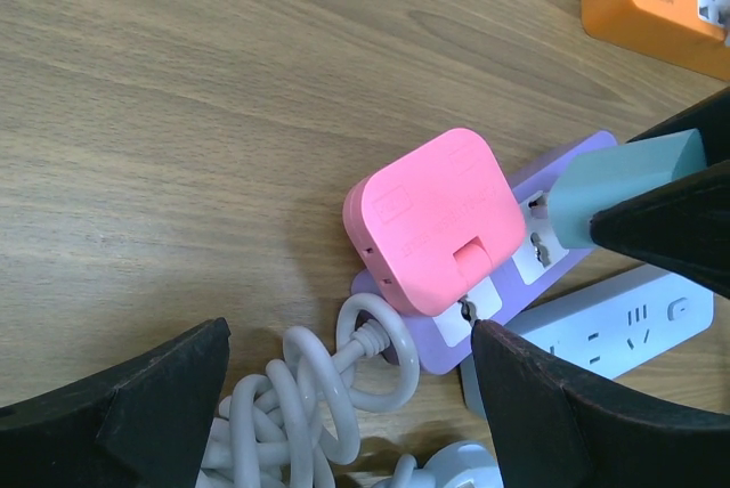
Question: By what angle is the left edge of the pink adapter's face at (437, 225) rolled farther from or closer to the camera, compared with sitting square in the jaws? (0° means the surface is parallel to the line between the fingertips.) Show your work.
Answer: Normal (right, down, forward): x=0.43, y=-0.14, z=-0.89
Line between the fingertips: x=1.00, y=-0.01, z=-0.01
Result: Closer to the camera by 26°

